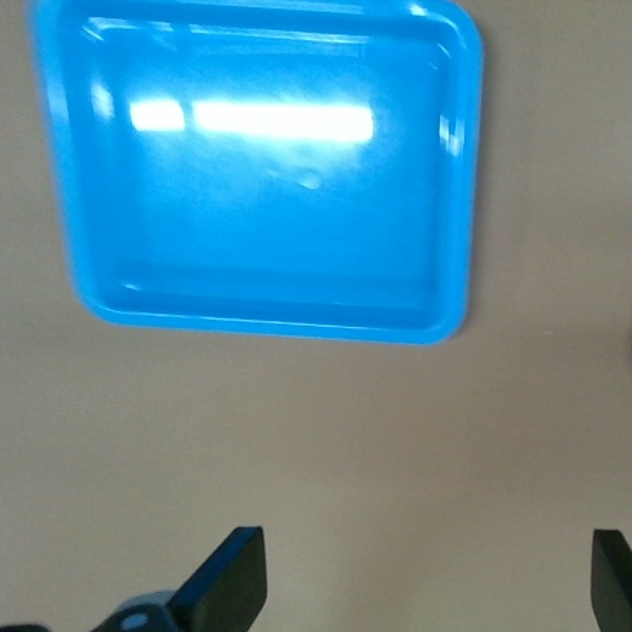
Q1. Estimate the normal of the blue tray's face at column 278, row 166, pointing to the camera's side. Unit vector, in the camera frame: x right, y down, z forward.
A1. [-0.25, 0.26, -0.93]

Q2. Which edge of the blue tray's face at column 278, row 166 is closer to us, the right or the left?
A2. the right edge

